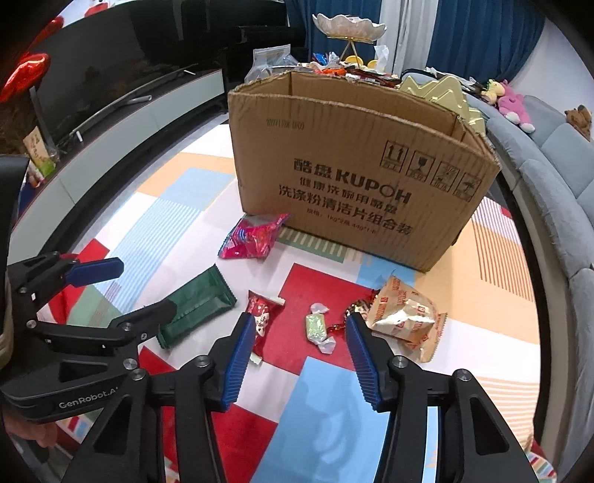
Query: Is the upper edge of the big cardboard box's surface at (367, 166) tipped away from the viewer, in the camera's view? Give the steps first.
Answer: Normal (right, down, forward): [-0.37, 0.72, -0.58]
Result: No
